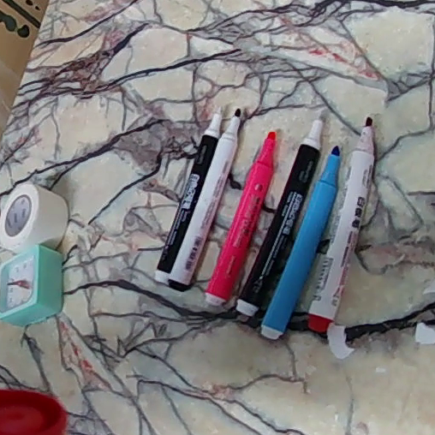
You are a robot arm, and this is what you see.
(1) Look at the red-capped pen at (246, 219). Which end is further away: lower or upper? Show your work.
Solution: Ends: upper (274, 132); lower (214, 305)
Axis, lower to upper (right, down, forward): x=0.33, y=-0.93, z=0.15
Result: The upper end
